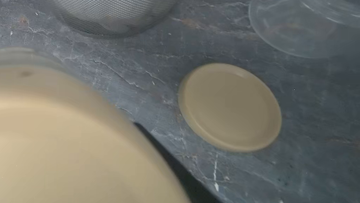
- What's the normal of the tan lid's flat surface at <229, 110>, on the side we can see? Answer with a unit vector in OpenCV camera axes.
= (0.19, -0.11, -0.98)
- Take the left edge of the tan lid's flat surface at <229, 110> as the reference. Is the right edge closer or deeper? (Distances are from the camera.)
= Deeper
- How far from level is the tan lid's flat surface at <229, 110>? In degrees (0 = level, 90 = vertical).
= 1 degree
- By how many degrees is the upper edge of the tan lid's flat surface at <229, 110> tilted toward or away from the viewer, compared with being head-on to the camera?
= 6 degrees away from the viewer
